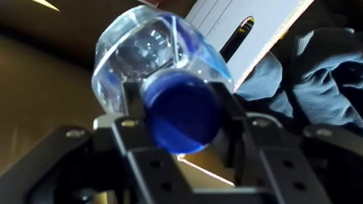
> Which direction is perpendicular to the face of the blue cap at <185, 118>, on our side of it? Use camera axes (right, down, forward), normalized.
x=0.14, y=0.27, z=-0.95
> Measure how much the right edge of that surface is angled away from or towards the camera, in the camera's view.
Away from the camera by 9 deg
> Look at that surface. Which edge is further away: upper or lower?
The lower edge
